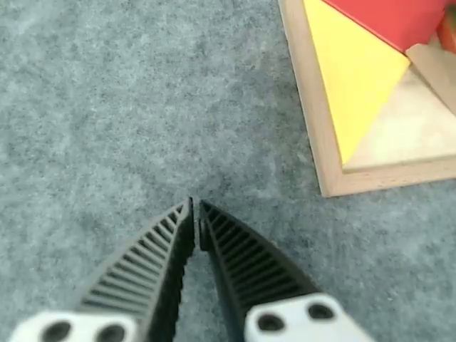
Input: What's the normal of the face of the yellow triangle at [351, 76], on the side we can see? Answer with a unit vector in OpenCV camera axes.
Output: x=0.06, y=-0.18, z=-0.98
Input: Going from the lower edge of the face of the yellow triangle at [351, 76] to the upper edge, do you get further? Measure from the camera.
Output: Yes.
